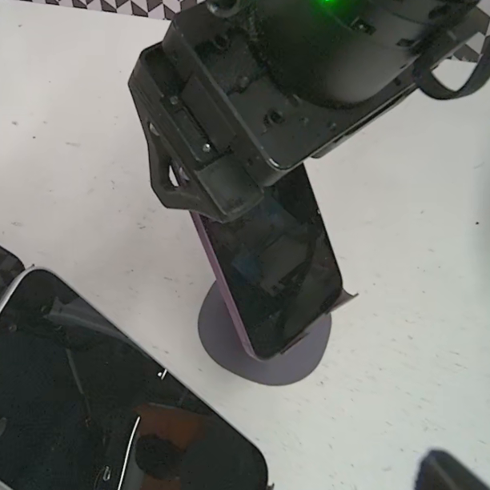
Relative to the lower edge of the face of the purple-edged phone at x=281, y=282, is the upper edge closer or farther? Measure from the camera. Closer.
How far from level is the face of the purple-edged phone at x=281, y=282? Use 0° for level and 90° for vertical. 69 deg.
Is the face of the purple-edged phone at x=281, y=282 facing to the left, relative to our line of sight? No.
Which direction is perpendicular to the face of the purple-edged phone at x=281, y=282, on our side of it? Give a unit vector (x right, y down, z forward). x=0.56, y=0.36, z=-0.75
